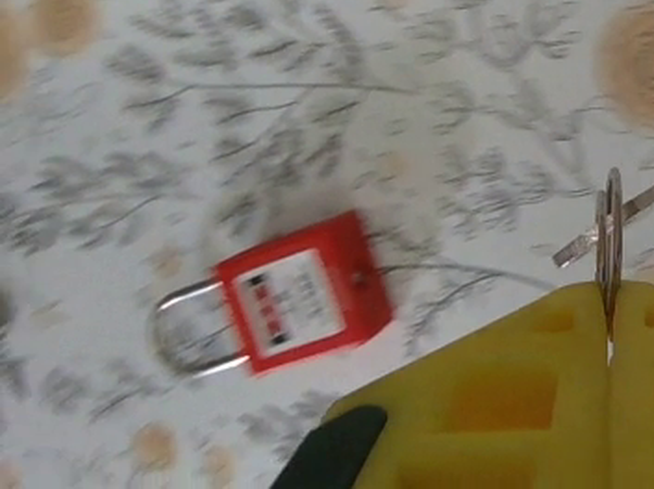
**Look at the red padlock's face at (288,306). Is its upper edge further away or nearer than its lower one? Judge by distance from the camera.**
nearer

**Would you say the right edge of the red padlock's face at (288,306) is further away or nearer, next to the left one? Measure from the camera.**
nearer

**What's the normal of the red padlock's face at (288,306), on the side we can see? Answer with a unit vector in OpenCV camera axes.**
x=-0.54, y=0.27, z=-0.80

